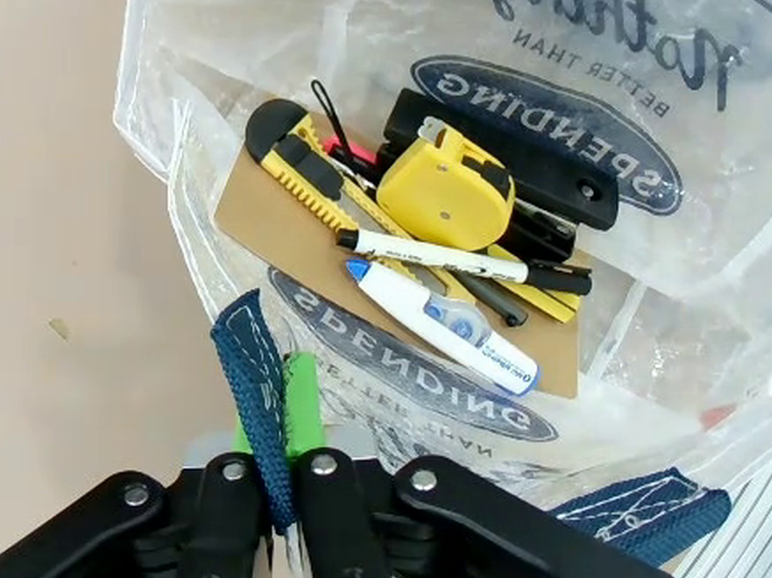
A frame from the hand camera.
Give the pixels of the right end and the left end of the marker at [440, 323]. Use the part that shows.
[534, 383] and [347, 262]
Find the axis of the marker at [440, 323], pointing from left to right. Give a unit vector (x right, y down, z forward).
x=0.83, y=0.53, z=0.19
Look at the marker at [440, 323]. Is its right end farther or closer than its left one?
farther
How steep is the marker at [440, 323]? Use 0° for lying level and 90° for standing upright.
2 degrees
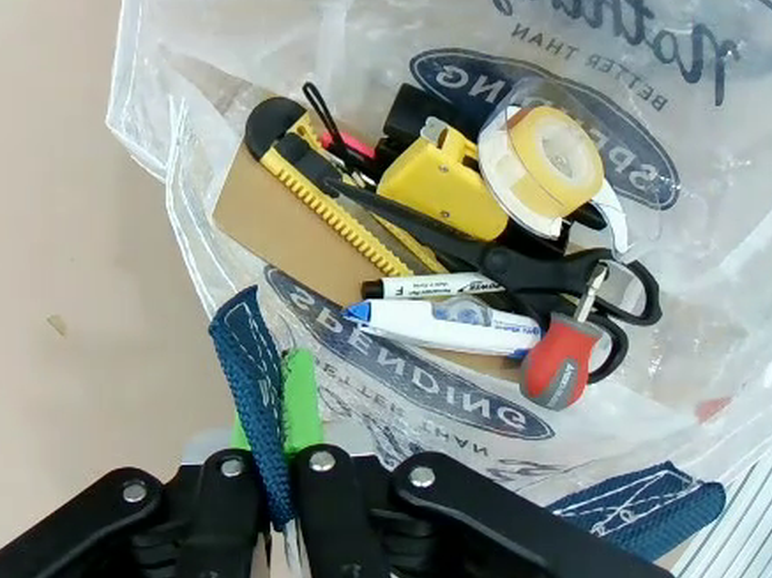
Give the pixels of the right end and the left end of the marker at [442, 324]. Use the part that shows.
[540, 335] and [344, 313]
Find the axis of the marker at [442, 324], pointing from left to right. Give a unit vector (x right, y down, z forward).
x=0.92, y=0.12, z=0.37
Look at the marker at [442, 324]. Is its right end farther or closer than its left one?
farther
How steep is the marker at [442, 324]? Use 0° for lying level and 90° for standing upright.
9 degrees
